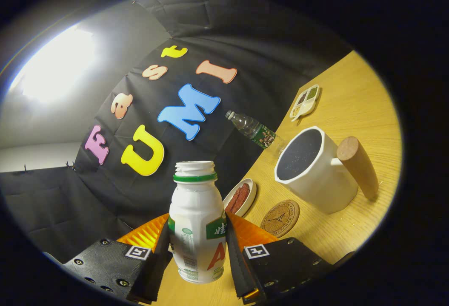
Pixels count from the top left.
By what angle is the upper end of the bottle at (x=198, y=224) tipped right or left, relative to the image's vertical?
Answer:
left by 6°
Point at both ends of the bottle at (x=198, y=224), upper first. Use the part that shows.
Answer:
(x=192, y=161) and (x=205, y=283)
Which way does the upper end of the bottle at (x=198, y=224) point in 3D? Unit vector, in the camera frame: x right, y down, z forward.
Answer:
(-0.10, -0.98, 0.16)
